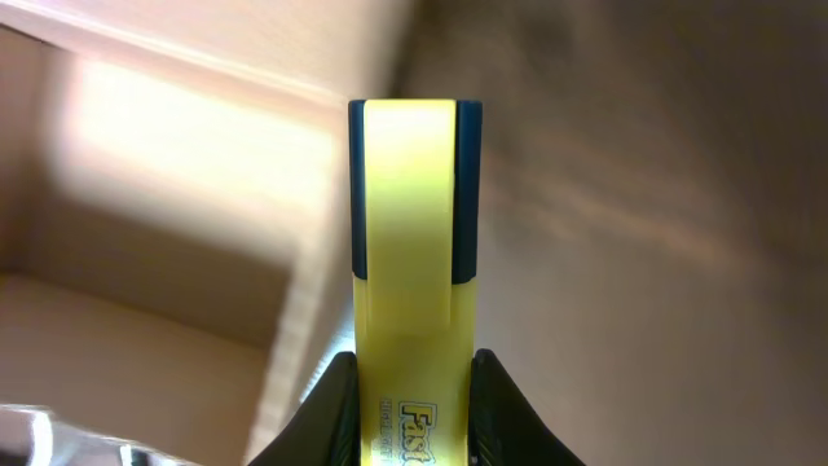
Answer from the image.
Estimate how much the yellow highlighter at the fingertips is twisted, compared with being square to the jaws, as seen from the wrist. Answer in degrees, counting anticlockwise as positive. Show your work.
Ends: upper (415, 100); lower (417, 465)
Axis, lower to upper (right, down, forward): x=-0.01, y=-0.98, z=-0.18
Fingers: x=0.00, y=-0.42, z=0.91
Result: 1
